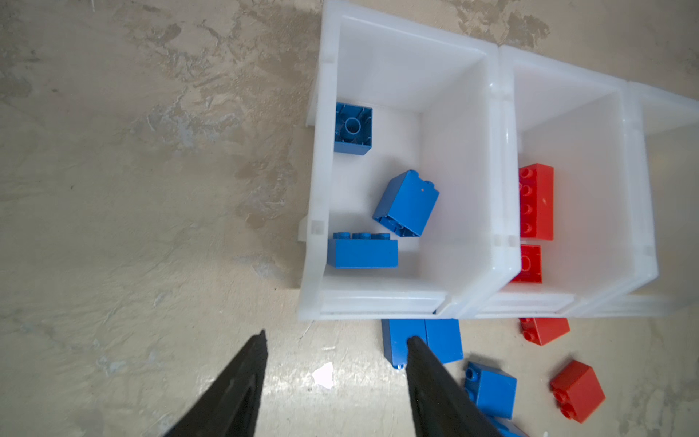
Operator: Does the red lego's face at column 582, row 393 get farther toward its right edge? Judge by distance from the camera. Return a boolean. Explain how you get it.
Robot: Normal (right, down, forward): x=0.25, y=-0.12, z=-0.96
Result: True
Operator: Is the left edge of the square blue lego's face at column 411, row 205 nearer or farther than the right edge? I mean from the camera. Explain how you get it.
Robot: Normal (right, down, forward): x=0.25, y=-0.10, z=-0.96
Result: Nearer.
